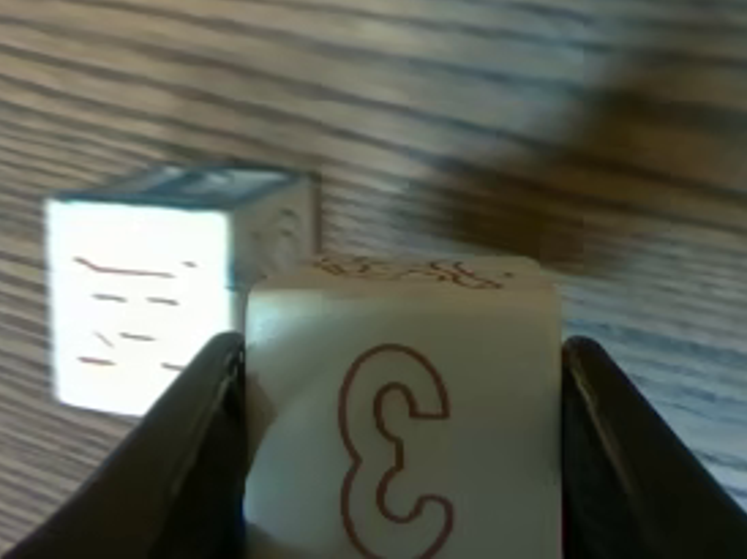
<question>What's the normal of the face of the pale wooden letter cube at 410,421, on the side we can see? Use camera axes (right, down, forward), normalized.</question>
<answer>(-0.04, 0.13, -0.99)</answer>
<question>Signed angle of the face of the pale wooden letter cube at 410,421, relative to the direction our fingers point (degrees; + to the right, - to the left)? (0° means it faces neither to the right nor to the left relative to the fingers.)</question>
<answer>0</answer>
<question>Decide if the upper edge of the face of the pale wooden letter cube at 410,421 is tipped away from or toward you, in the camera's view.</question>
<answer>toward</answer>
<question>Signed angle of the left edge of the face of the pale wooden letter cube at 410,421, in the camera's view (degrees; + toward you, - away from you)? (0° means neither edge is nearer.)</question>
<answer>0</answer>
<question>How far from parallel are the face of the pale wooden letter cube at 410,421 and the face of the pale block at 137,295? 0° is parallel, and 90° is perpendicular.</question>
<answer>19°</answer>
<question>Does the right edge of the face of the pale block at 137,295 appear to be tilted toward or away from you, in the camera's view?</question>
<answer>toward</answer>
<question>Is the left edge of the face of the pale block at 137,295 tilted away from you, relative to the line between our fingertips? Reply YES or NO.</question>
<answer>YES</answer>
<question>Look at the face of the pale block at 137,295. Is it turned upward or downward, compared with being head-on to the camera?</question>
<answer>down</answer>
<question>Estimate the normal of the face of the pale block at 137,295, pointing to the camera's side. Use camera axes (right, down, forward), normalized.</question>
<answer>(-0.32, 0.30, -0.90)</answer>
